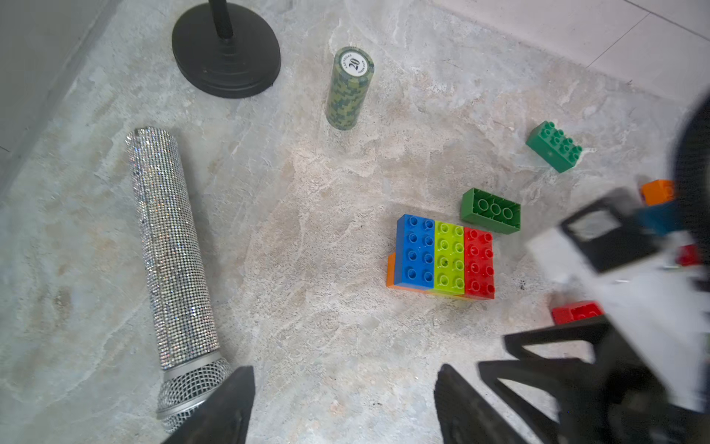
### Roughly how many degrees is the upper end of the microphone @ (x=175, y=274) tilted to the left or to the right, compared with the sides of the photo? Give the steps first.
Ends: upper (x=150, y=126); lower (x=201, y=424)
Result: to the left by 10°

